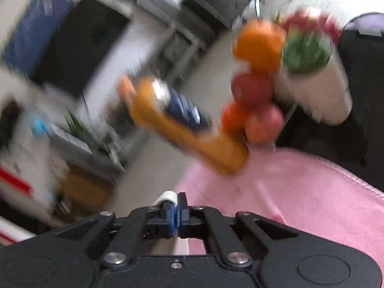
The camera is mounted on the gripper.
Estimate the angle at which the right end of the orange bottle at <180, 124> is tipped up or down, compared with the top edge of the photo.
35 deg down

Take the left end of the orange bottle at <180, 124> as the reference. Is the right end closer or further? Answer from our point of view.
further

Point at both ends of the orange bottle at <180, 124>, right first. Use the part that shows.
<241, 168> and <119, 82>

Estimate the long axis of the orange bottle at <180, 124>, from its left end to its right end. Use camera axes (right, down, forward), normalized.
x=0.76, y=0.52, z=0.39

